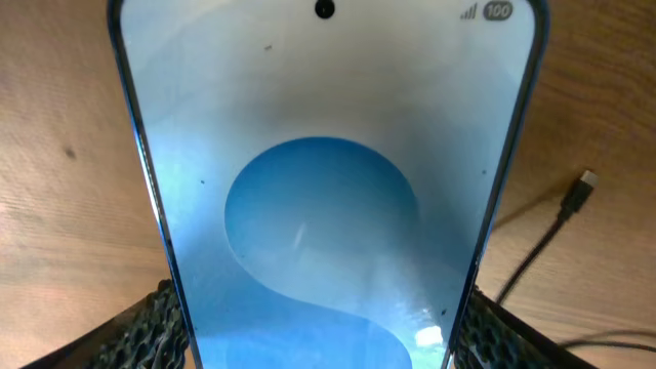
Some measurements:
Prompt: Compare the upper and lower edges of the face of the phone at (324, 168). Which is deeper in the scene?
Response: Lower

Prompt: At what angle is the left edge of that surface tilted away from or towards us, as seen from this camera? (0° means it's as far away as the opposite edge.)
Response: 2 degrees away

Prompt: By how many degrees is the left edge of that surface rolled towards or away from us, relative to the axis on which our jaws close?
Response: 1 degree away

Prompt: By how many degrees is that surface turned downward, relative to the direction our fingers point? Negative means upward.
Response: 1

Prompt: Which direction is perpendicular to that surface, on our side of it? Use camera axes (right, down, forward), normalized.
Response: (-0.03, 0.46, -0.89)

